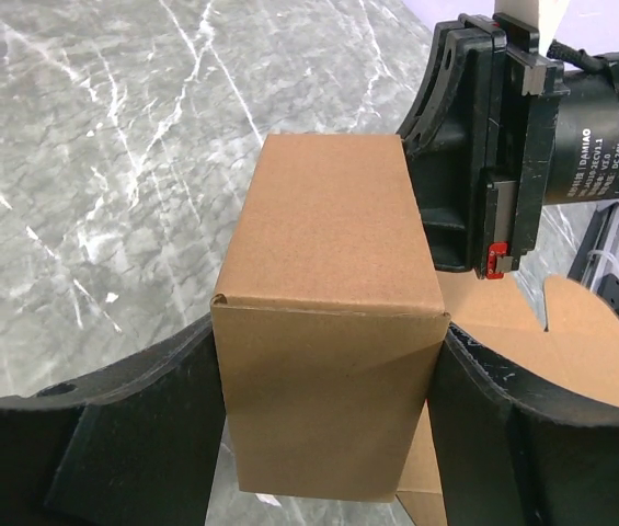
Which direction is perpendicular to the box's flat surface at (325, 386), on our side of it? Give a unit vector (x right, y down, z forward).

x=-0.08, y=0.60, z=-0.80

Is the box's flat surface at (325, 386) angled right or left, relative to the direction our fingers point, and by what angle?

1 deg right

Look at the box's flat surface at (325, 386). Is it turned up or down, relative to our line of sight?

Down

